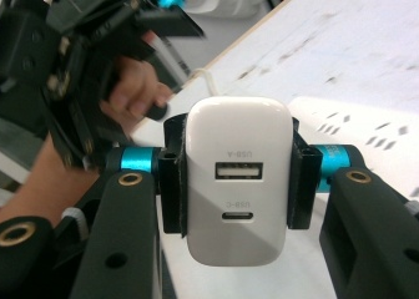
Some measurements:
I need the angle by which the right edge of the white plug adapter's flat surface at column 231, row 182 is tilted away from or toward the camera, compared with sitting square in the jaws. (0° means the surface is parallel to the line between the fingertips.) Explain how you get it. Normal (right, down, forward): [-0.03, 0.21, -0.98]
Line between the fingertips: [1.00, 0.01, 0.02]
Result: 2 deg toward
